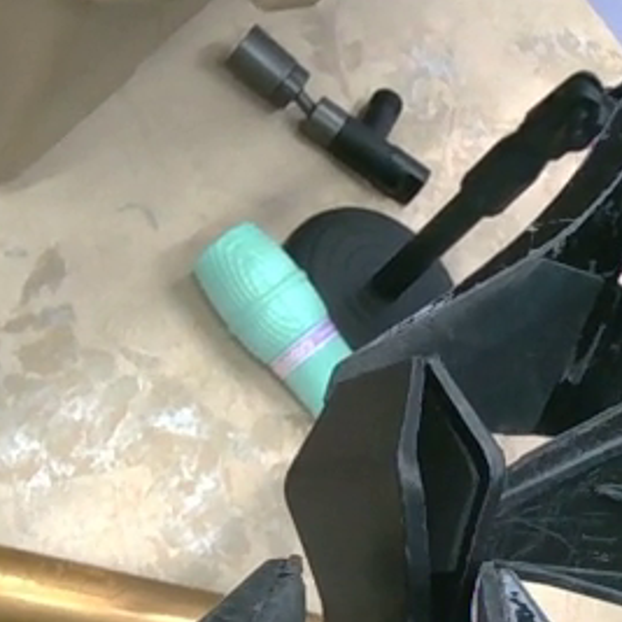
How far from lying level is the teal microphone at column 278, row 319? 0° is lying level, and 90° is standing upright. 8 deg
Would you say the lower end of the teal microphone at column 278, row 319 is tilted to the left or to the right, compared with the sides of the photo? Right
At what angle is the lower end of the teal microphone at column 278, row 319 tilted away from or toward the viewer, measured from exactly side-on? 2 deg away
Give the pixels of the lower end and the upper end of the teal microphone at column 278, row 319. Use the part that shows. column 338, row 397 and column 215, row 239
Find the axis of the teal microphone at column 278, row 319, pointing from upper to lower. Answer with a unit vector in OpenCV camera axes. x=0.61, y=0.79, z=0.04
